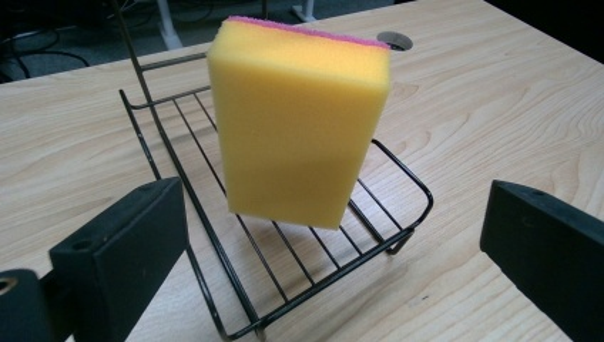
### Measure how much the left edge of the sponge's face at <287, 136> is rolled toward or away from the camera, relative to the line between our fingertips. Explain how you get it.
Normal (right, down, forward): (-0.12, 0.75, -0.66)
Line between the fingertips: (1.00, 0.00, 0.00)
Result: away by 7 degrees

